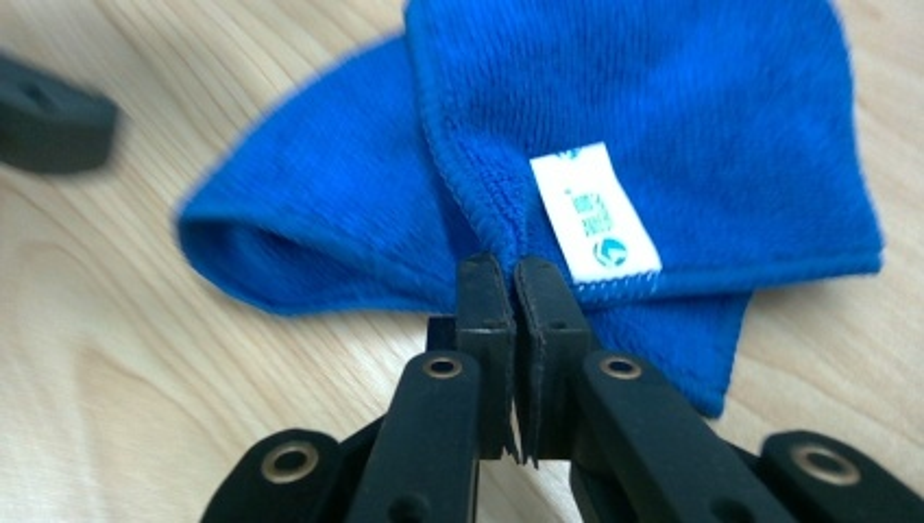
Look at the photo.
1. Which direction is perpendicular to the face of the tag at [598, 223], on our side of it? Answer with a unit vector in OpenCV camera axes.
[0.01, -0.47, -0.88]
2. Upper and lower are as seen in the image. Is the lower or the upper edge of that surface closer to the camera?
the lower edge
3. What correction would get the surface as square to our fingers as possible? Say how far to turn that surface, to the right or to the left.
0 deg
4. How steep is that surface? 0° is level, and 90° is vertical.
2 deg
